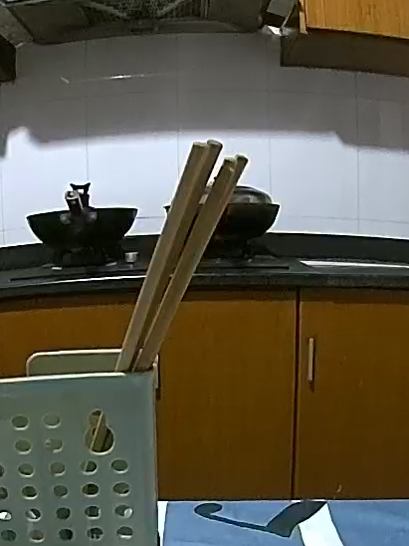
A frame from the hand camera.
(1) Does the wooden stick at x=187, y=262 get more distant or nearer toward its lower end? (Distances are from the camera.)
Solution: More distant.
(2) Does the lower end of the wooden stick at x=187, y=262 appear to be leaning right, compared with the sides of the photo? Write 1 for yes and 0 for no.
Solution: 0
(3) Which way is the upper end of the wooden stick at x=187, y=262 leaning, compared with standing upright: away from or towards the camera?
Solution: Towards.
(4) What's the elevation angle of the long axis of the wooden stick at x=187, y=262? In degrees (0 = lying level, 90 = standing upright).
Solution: 59°.
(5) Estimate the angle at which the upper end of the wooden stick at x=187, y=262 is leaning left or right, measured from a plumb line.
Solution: Right by 24°.
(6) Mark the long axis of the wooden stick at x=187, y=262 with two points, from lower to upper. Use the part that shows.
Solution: x=140, y=372 and x=237, y=154
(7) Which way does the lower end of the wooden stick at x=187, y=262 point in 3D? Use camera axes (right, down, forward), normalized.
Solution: x=-0.38, y=0.84, z=0.38
